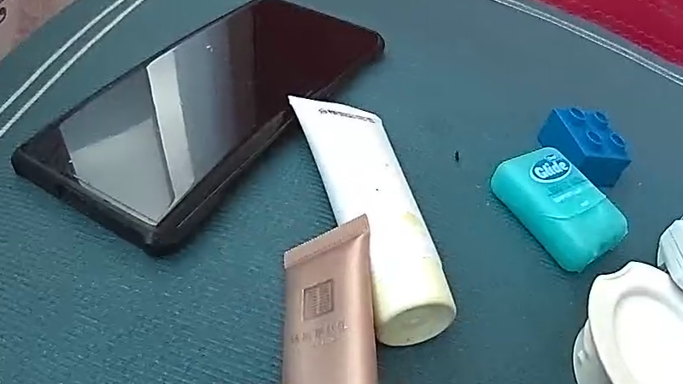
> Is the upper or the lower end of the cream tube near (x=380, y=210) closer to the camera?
The lower end
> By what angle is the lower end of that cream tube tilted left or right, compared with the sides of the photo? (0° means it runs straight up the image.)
24 deg right
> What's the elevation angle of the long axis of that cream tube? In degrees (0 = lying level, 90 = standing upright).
3 deg
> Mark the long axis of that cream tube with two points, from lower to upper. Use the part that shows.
(x=435, y=337) and (x=321, y=85)
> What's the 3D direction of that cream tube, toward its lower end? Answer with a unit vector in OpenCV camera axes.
[0.26, 0.66, -0.71]
